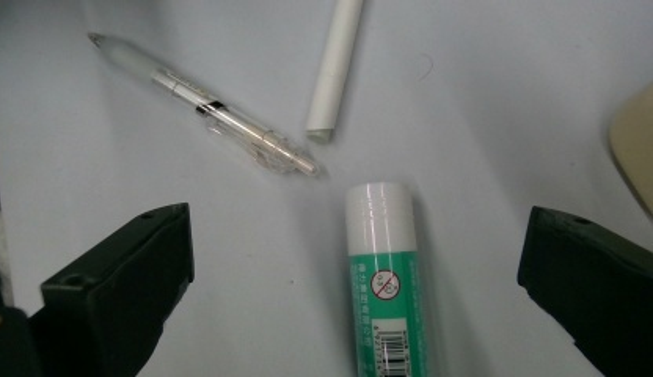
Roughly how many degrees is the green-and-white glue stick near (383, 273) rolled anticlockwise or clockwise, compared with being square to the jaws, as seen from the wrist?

anticlockwise by 4 deg

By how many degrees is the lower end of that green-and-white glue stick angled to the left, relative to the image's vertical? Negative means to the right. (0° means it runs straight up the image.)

-6

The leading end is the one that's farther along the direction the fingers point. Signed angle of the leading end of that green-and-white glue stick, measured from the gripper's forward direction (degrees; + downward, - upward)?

-59

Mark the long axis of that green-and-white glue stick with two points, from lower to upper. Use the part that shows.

(393, 376) and (374, 182)

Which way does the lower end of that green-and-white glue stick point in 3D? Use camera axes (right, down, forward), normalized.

[0.06, 0.97, -0.23]

